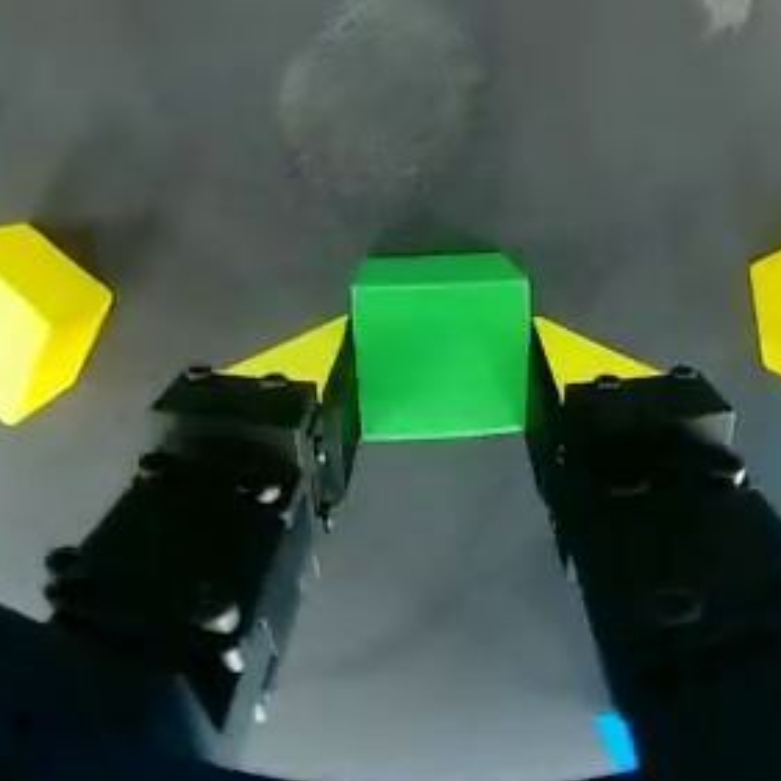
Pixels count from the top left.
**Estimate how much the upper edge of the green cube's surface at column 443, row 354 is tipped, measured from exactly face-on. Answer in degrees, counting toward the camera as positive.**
19

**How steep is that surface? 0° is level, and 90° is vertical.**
2°.

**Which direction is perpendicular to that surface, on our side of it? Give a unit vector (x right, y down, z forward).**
x=-0.02, y=0.39, z=-0.92

